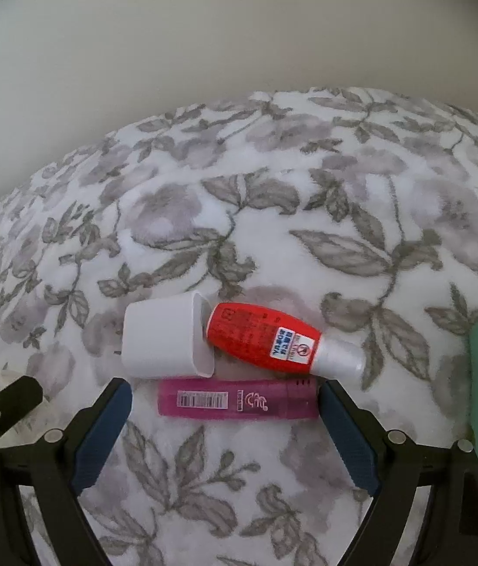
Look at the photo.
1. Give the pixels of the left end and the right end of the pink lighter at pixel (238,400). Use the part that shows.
(158,395) and (318,399)
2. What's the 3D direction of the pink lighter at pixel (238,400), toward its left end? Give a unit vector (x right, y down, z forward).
(-0.98, 0.08, 0.20)
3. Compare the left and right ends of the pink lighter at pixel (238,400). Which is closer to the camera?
Right.
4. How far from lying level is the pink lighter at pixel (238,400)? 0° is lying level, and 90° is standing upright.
1 deg.
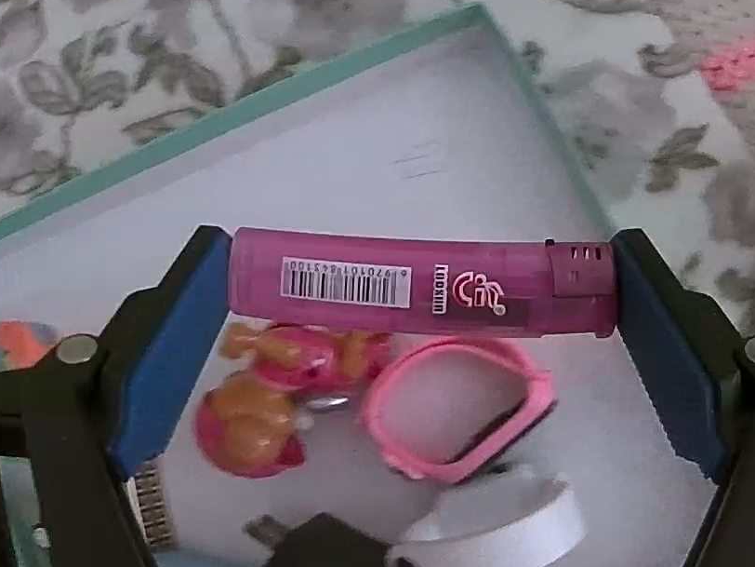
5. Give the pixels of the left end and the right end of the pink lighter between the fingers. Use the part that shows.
(226,279) and (619,281)
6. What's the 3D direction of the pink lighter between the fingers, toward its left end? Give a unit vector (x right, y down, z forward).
(-0.99, -0.02, 0.14)
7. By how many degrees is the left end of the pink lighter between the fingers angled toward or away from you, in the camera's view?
4 deg away.
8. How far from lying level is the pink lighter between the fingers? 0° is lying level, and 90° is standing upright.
5 deg.
